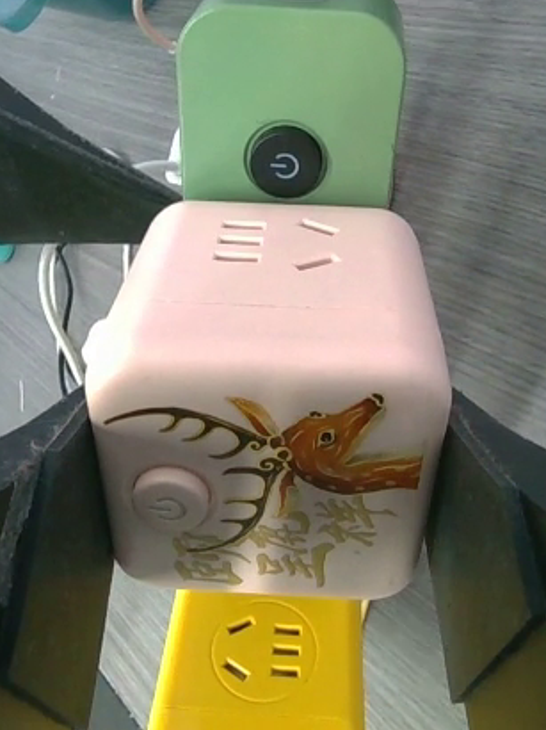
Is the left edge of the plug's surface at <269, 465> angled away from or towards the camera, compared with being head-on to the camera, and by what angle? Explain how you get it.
Normal (right, down, forward): (-0.04, 0.57, -0.82)
Result: away by 4 degrees
